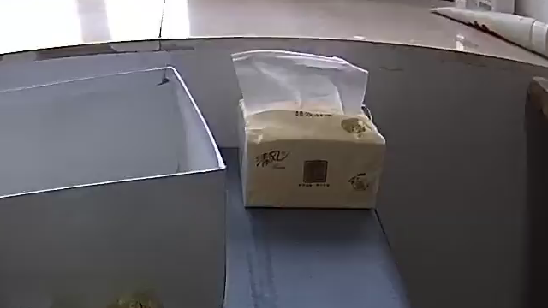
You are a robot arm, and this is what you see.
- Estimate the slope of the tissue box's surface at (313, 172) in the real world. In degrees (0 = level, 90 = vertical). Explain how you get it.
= Normal (right, down, forward): x=0.11, y=0.47, z=-0.88
Up: x=0.05, y=-0.88, z=-0.47
Result: 89°
